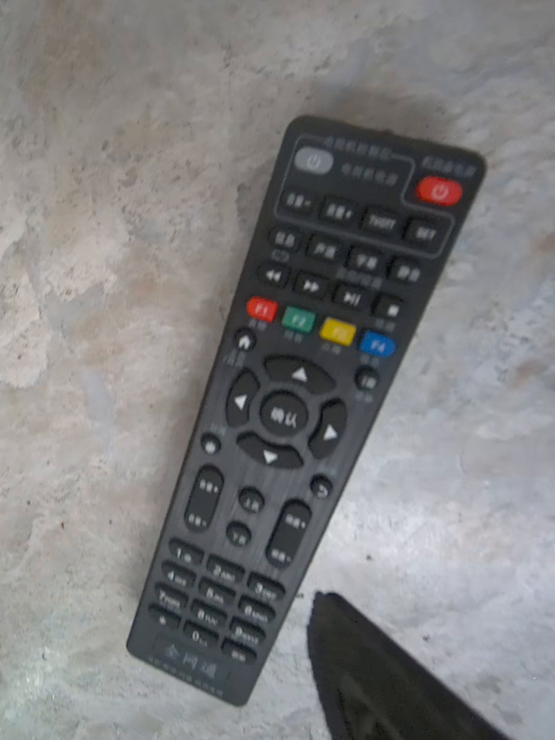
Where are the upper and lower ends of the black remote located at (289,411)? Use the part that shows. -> (390,130) and (187,691)
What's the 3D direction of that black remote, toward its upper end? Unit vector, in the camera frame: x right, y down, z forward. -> [0.32, -0.90, -0.29]
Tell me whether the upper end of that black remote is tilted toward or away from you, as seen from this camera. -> Toward
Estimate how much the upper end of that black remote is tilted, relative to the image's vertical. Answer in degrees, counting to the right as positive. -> 20
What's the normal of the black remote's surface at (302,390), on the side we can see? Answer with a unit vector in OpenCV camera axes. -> [0.04, 0.32, -0.95]
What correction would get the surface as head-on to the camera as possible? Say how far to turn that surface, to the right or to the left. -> Turn it 5° left
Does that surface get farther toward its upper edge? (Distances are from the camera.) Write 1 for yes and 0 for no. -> 0
